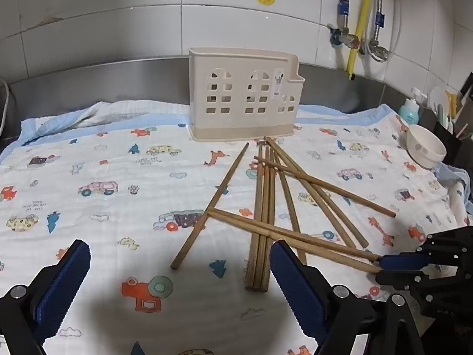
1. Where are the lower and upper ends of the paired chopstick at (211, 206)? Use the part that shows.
(172, 268) and (247, 142)
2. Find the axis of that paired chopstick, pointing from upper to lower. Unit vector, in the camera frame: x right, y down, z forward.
[-0.30, 0.57, -0.76]
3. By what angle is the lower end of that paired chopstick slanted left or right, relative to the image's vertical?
31 degrees left
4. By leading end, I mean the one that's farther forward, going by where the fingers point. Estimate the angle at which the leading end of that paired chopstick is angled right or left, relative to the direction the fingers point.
31 degrees right
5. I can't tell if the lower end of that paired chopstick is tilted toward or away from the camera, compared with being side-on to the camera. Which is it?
Toward
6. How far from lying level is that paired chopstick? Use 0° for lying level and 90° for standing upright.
1 degree
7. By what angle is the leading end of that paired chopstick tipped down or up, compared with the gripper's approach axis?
26 degrees up
